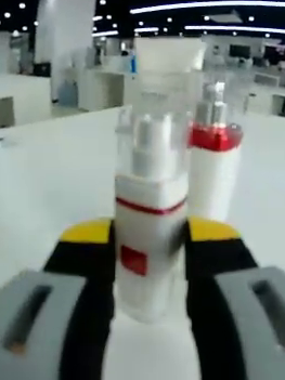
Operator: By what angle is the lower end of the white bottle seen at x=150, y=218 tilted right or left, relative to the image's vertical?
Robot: Left by 4 degrees.
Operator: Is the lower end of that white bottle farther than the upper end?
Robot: Yes.
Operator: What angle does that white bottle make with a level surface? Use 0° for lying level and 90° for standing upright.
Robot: 81 degrees.
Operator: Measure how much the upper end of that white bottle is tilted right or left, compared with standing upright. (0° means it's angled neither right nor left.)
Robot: 0 degrees.
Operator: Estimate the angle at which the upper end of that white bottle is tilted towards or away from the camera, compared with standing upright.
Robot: Away by 9 degrees.
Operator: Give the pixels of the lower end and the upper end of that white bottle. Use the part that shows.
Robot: x=141, y=321 and x=157, y=113
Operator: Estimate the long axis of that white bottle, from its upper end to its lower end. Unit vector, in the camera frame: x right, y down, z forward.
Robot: x=-0.05, y=0.92, z=0.39
